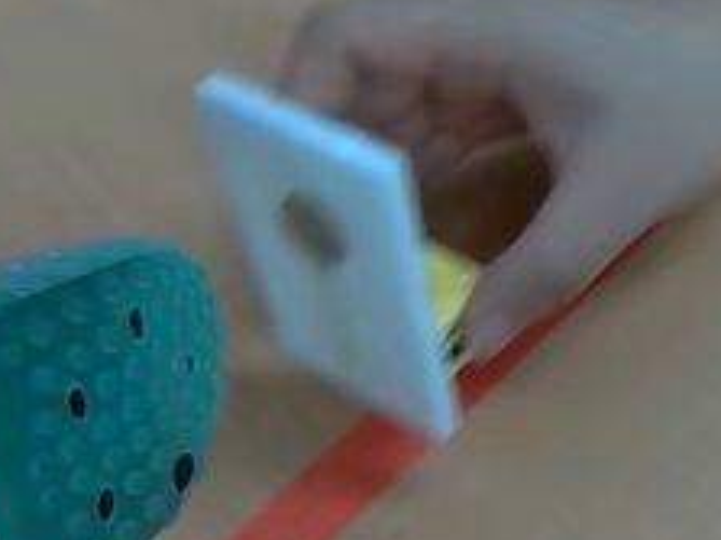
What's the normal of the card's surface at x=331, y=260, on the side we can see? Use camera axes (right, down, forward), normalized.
(-0.65, 0.60, -0.47)
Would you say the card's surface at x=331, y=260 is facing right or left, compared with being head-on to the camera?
Left.
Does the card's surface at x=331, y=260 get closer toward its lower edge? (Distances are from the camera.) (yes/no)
No.
